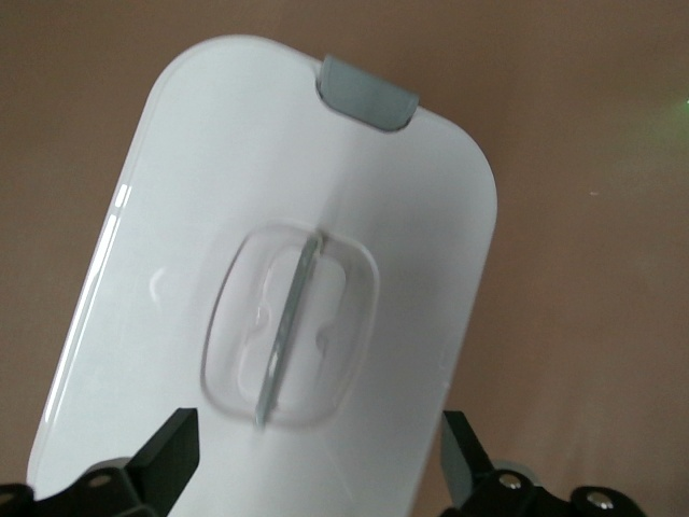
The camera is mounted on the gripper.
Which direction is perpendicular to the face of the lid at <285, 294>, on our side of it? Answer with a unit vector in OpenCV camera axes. x=0.25, y=-0.01, z=-0.97
